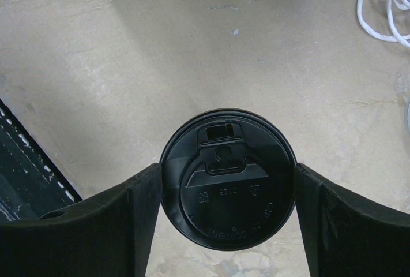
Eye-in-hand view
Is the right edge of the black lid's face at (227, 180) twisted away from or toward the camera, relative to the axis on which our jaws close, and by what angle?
away by 1 degree
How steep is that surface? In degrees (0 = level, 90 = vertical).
5 degrees
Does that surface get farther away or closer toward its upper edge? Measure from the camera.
closer
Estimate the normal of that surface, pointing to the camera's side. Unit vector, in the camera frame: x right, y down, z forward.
x=-0.08, y=0.11, z=-0.99
